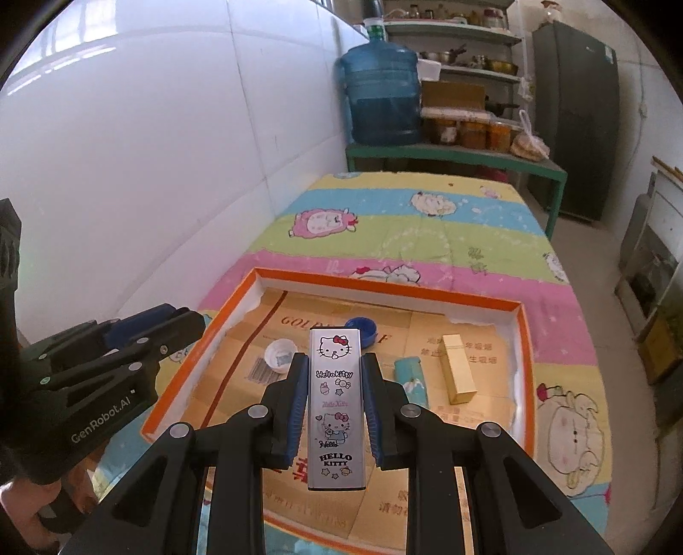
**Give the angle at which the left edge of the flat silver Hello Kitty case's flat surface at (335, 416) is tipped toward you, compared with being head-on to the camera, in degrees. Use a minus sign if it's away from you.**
-2

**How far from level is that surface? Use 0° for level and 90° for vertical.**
14°

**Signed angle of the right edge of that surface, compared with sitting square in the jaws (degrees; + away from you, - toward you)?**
-2

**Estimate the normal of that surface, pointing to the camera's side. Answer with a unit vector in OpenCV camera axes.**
x=-0.02, y=-0.61, z=-0.79

